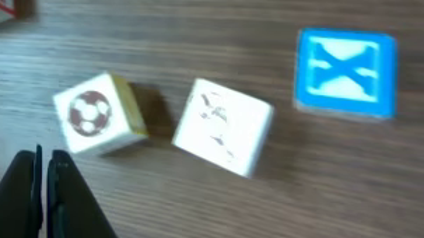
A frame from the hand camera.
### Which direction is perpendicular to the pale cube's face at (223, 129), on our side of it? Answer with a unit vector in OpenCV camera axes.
[-0.15, -0.07, -0.99]

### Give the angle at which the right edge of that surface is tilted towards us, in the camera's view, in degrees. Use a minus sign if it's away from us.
7

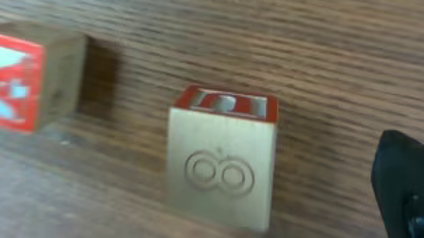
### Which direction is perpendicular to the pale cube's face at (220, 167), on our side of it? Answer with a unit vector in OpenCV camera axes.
[-0.18, 0.30, -0.94]

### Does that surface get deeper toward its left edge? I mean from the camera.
Yes

